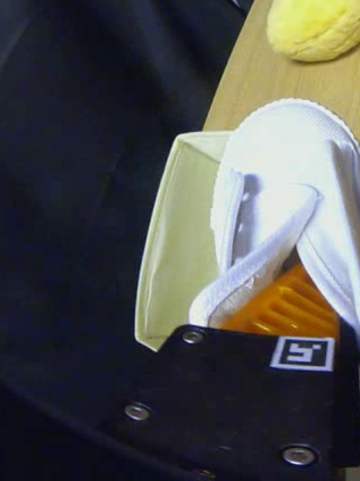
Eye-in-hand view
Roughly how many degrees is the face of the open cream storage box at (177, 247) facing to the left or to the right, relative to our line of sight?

Right by 34°

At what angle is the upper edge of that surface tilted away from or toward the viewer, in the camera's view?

Toward by 8°

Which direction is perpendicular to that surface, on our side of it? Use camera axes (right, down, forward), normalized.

x=0.57, y=0.10, z=-0.82

